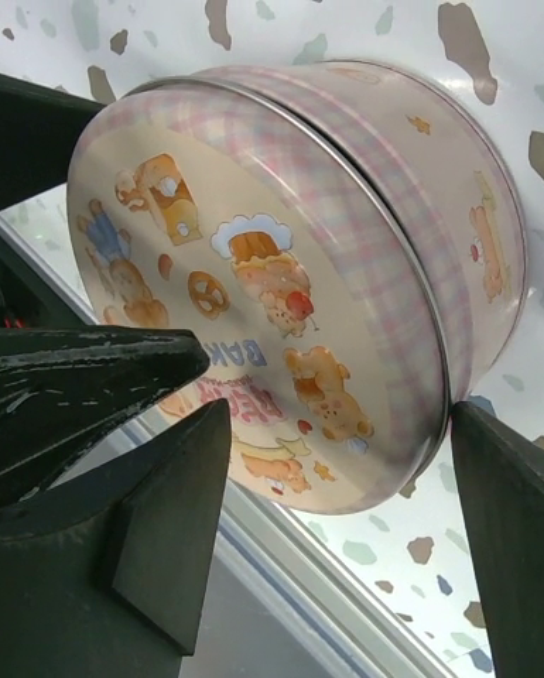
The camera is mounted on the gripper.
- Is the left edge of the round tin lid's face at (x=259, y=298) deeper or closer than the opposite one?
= Deeper
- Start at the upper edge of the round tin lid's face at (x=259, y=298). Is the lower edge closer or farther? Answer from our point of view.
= Farther
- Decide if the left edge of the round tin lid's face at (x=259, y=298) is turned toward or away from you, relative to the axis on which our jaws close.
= Away from me
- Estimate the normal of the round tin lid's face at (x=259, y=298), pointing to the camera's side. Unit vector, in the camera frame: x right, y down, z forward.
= [-0.64, 0.48, -0.60]
